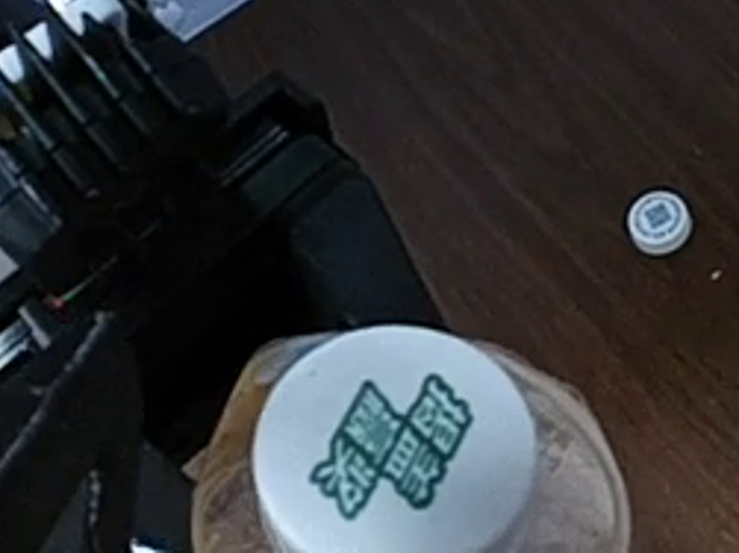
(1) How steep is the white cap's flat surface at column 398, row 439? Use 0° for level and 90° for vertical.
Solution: 19 deg.
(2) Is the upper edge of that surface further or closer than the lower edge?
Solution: Further.
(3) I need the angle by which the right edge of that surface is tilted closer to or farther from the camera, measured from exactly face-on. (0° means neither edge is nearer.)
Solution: 3 deg closer.
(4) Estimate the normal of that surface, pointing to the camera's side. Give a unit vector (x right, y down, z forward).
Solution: (-0.08, -0.34, -0.94)
